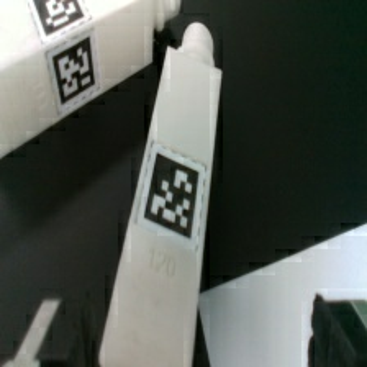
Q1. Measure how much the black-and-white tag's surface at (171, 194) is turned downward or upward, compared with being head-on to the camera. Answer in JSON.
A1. {"direction": "up", "degrees": 32}

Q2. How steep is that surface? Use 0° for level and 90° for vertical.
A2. 2 degrees

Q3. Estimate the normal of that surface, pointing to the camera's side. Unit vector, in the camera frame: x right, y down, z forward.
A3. [0.12, -0.55, -0.83]

